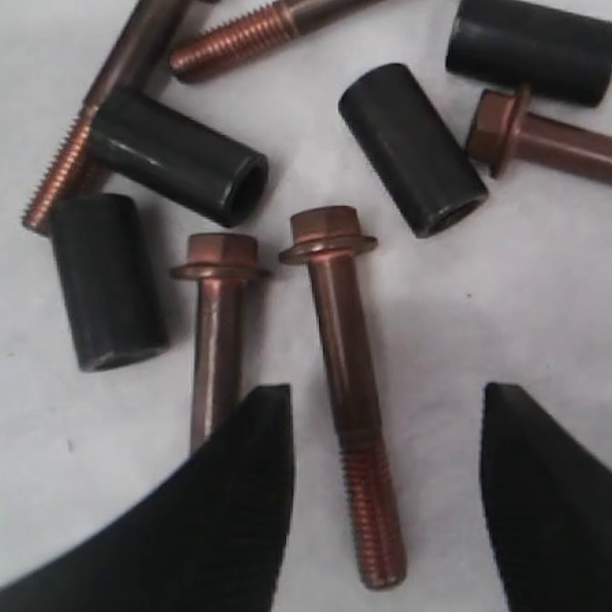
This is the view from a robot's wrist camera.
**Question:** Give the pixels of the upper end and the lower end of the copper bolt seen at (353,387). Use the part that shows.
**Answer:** (323,208) and (386,588)

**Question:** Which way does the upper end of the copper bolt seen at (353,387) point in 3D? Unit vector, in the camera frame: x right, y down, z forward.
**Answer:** (-0.16, -0.99, 0.03)

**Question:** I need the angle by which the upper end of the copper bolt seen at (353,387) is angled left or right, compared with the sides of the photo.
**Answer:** left by 9°

